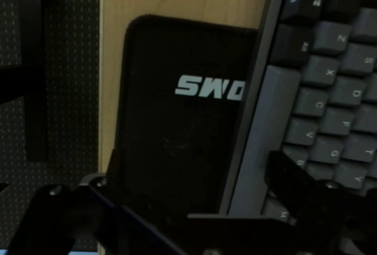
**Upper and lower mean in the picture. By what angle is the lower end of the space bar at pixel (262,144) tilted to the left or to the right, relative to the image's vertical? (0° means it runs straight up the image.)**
left by 17°

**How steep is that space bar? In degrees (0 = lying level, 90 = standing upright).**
0°

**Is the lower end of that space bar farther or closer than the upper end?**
farther

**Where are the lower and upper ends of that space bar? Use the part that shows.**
(240,218) and (285,67)

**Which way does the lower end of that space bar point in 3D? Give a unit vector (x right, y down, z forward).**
(-0.20, 0.95, 0.24)

